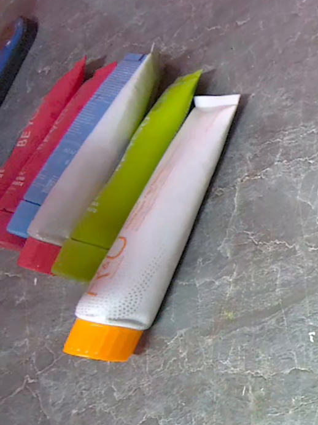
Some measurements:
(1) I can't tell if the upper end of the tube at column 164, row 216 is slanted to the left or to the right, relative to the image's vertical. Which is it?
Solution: Right
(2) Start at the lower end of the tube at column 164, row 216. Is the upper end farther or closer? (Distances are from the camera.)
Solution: Farther
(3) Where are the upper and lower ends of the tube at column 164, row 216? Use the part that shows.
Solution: column 227, row 88 and column 95, row 359
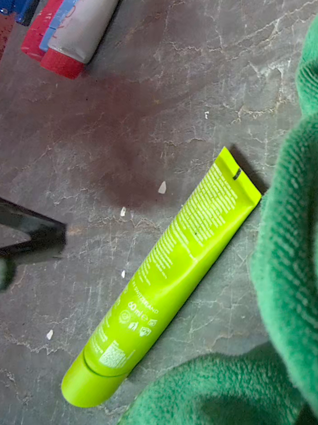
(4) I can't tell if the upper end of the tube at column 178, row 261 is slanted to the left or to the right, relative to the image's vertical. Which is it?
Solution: Right
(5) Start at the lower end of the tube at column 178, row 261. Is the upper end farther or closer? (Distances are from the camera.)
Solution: Closer
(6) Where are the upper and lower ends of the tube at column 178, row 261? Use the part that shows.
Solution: column 249, row 165 and column 72, row 404
